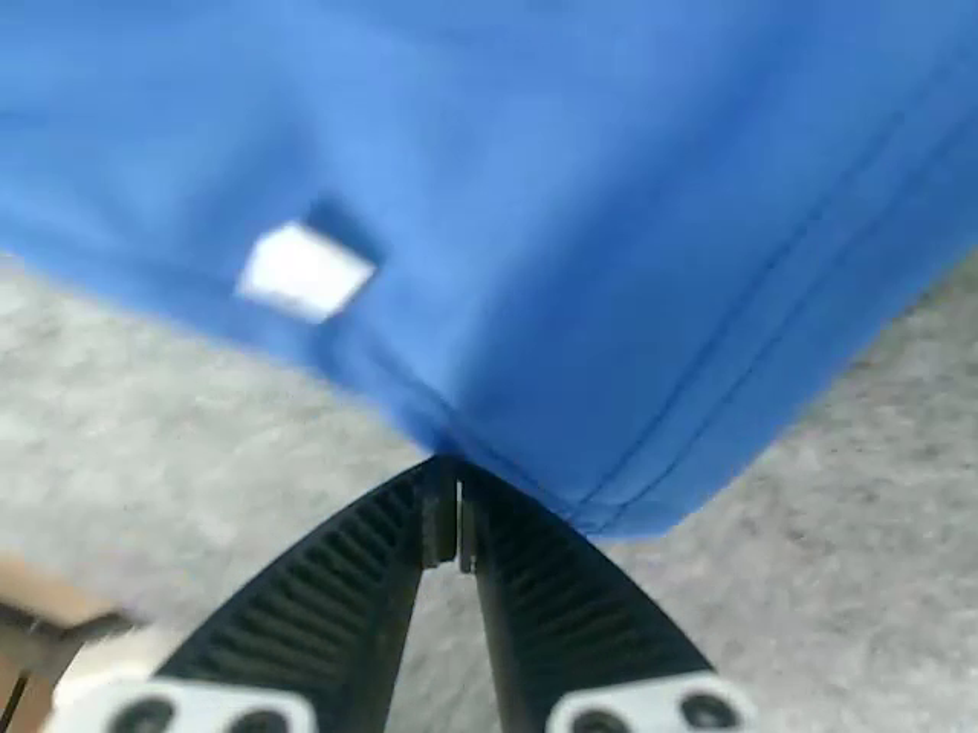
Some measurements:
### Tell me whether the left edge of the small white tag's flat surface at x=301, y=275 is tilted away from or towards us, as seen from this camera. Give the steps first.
Normal (right, down, forward): [-0.16, 0.57, -0.81]
Result: away from us

